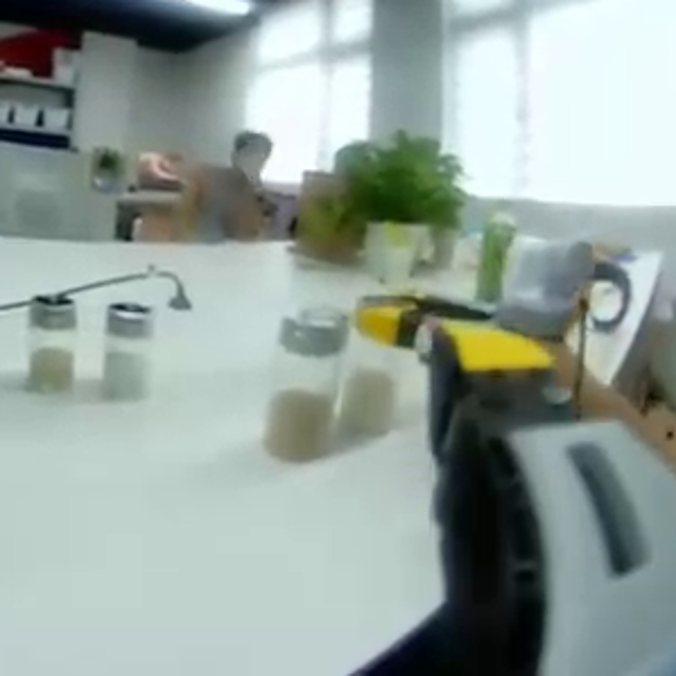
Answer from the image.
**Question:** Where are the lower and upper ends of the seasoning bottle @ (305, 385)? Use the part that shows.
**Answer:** (295, 461) and (312, 307)

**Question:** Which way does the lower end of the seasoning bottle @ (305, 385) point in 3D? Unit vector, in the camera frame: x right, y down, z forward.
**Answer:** x=-0.07, y=0.93, z=0.35

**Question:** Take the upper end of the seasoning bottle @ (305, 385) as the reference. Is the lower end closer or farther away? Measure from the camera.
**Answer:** Farther away

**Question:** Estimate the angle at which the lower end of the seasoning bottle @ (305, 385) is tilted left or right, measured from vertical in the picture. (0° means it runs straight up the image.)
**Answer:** 6° left

